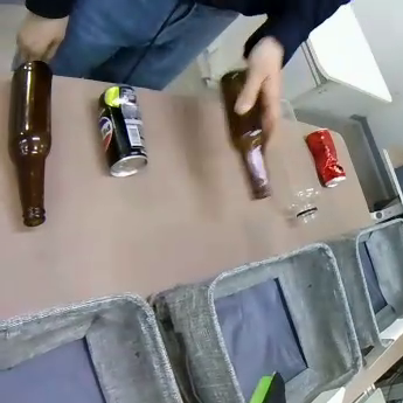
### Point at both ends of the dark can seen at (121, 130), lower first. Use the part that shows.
(130, 174) and (114, 85)

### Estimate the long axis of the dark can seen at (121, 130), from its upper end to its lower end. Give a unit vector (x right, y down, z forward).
x=0.28, y=0.92, z=-0.26

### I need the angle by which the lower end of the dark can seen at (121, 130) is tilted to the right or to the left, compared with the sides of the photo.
to the right by 10 degrees

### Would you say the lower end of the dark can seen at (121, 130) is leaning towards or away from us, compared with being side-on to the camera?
towards us

